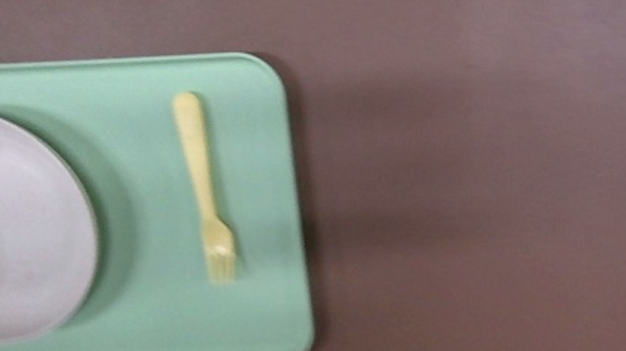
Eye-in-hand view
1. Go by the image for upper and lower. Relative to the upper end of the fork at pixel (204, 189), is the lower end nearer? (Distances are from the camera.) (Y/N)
N
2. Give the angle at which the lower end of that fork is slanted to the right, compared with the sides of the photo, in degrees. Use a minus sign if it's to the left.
13
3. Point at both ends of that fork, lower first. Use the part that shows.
(226, 283) and (182, 93)
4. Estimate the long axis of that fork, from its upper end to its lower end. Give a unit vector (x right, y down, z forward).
x=0.17, y=0.97, z=0.17
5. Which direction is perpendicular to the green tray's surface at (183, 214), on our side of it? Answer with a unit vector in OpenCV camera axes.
x=-0.30, y=0.20, z=-0.93
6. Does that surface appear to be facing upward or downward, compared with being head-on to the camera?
Down
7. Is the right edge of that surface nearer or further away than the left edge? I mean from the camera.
Nearer
